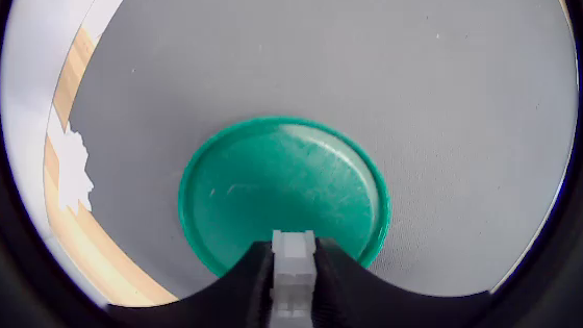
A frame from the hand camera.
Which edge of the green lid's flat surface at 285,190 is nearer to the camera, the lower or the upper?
The upper edge
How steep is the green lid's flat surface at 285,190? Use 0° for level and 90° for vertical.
2 degrees
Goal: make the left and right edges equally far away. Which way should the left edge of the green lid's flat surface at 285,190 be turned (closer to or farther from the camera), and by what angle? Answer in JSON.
{"turn": "closer", "degrees": 6}
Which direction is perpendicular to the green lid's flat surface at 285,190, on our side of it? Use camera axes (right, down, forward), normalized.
x=-0.08, y=0.21, z=-0.97
